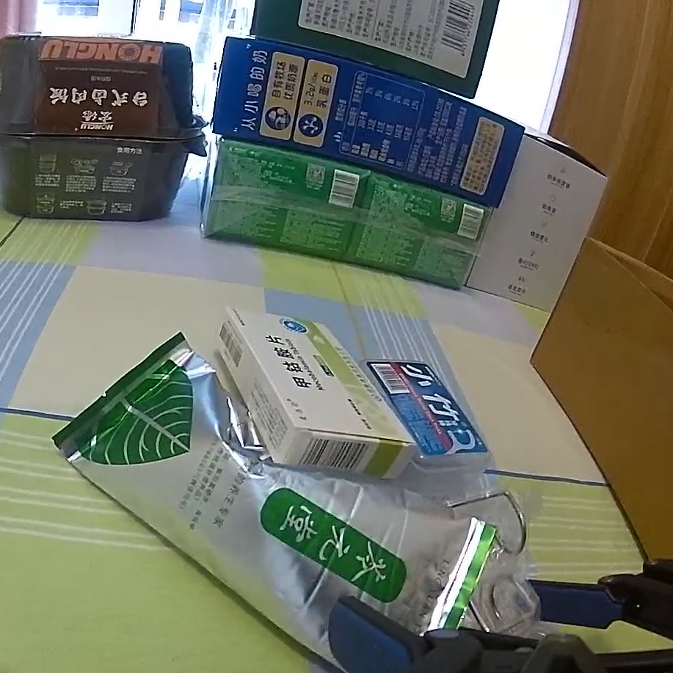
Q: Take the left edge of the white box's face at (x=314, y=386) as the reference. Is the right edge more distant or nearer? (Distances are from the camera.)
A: More distant.
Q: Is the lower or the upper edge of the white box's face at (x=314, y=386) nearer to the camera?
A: The lower edge.
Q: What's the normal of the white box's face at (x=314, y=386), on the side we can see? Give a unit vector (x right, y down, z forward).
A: (0.38, -0.86, -0.35)
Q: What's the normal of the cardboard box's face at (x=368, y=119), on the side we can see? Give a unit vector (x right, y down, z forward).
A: (0.19, 0.53, -0.83)
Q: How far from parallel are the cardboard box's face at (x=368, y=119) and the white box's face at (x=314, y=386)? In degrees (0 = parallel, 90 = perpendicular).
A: 85°.
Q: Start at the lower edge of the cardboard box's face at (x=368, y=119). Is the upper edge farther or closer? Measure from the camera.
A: Closer.
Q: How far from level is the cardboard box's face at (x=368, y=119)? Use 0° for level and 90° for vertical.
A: 89°.
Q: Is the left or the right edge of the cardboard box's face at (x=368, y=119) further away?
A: The right edge.
